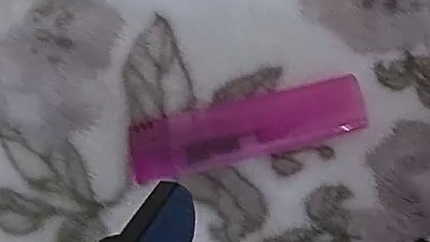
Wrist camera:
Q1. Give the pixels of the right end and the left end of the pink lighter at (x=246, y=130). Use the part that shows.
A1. (x=363, y=102) and (x=128, y=157)

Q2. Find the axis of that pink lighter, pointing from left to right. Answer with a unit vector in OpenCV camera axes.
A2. (0.97, -0.23, -0.05)

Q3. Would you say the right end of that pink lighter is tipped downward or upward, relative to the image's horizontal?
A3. up

